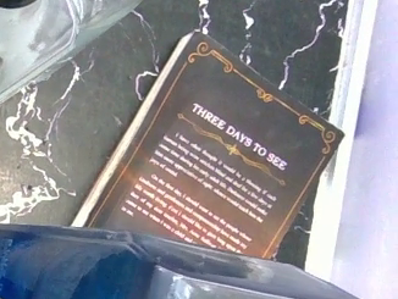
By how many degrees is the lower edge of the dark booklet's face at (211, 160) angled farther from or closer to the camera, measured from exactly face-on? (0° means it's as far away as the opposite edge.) 5° closer
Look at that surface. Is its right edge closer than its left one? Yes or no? no
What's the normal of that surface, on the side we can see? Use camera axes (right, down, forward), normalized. (0.56, -0.08, -0.82)
